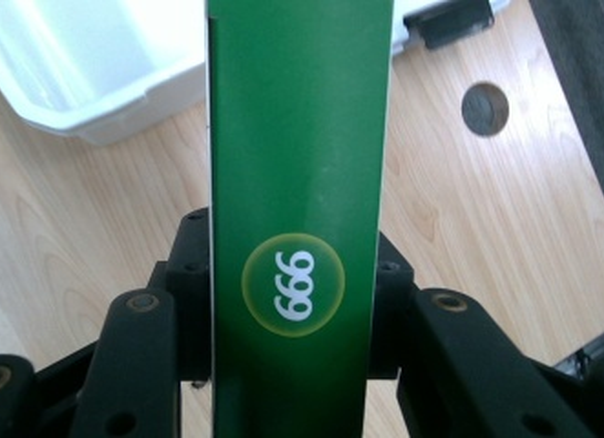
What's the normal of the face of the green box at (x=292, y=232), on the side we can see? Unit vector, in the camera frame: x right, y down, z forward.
[0.12, 0.19, -0.97]
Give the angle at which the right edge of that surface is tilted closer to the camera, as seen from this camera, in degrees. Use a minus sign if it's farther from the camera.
-6
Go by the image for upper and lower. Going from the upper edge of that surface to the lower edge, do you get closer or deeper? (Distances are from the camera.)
deeper
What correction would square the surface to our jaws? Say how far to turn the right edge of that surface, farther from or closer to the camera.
turn it farther from the camera by 2°
